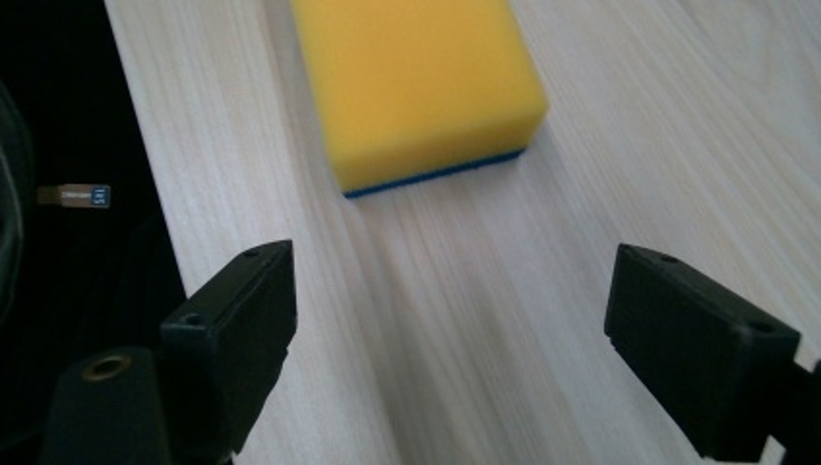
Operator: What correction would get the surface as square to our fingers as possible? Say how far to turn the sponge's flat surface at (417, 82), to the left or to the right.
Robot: 0°
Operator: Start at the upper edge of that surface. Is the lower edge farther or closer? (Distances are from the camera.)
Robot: closer
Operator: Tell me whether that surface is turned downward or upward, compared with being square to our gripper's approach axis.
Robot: up
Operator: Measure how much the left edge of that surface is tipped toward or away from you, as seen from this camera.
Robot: toward by 2°
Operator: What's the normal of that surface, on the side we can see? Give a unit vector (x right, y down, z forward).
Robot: x=0.01, y=-0.21, z=-0.98
